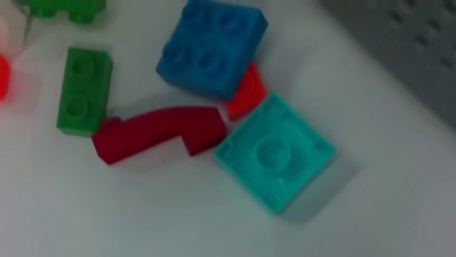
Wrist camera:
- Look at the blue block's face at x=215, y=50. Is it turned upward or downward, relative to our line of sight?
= Up
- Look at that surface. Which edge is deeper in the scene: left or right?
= Left
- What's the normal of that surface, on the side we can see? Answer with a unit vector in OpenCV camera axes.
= (-0.14, -0.32, -0.94)
